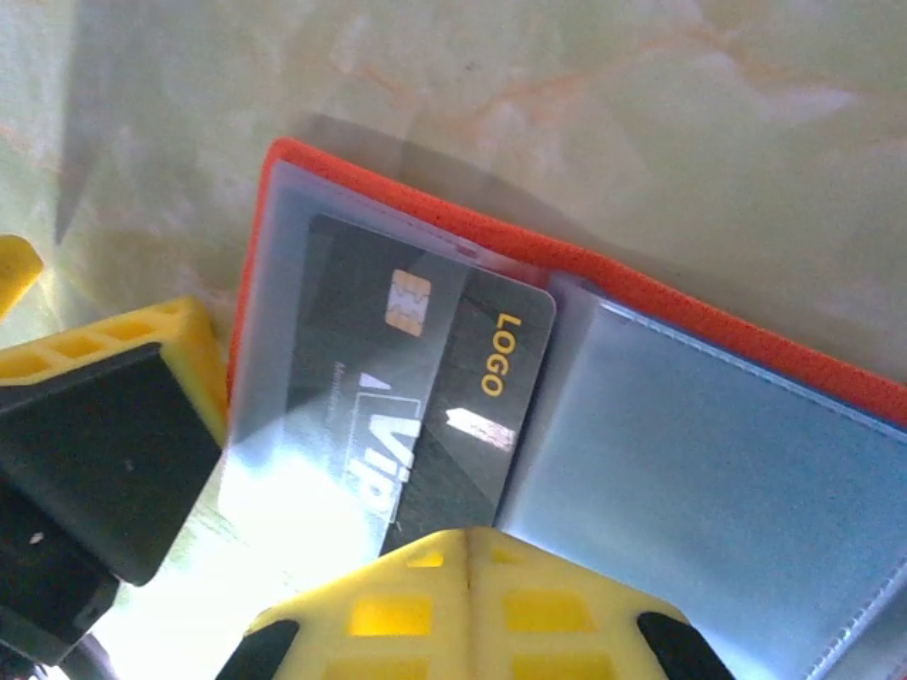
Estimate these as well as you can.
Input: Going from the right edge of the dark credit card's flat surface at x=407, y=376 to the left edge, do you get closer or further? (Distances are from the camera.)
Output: Further
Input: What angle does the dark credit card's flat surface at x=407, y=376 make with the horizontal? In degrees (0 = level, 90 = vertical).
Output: 4 degrees
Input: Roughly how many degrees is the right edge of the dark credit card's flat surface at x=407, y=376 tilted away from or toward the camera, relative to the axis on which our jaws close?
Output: 27 degrees toward
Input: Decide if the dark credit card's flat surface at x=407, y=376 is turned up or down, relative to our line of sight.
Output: Down
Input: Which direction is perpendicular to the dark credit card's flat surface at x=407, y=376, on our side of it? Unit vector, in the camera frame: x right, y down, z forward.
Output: [-0.47, 0.22, -0.86]
